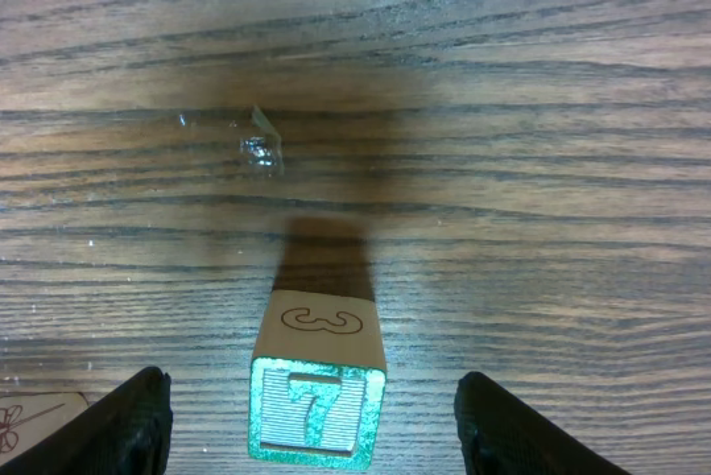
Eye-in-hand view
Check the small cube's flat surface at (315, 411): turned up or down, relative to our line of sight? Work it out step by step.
Normal (right, down, forward): (0.01, 0.30, -0.95)
Result: down

